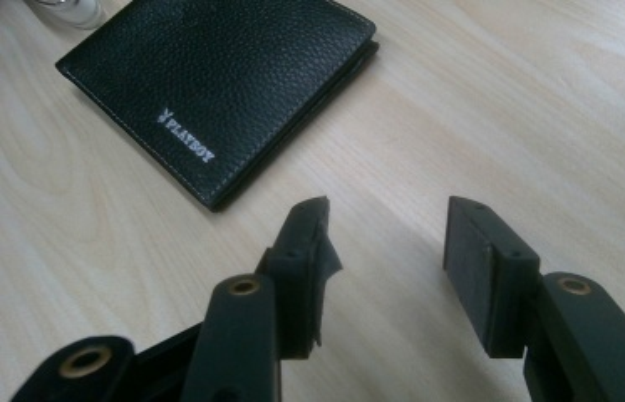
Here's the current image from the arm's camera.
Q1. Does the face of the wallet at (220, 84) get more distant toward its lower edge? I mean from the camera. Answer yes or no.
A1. No.

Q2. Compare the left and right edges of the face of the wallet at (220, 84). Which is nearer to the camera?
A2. Right.

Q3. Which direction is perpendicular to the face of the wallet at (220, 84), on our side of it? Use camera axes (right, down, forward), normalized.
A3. x=-0.23, y=-0.33, z=-0.92

